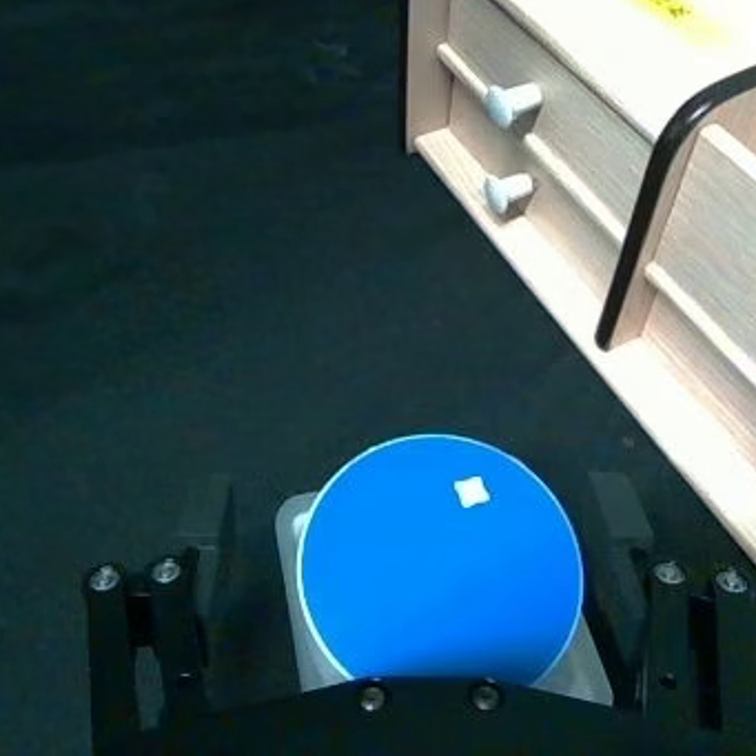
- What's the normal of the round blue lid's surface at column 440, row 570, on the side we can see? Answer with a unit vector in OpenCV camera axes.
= (-0.02, -0.60, -0.80)
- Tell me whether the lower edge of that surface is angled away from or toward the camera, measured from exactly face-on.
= toward
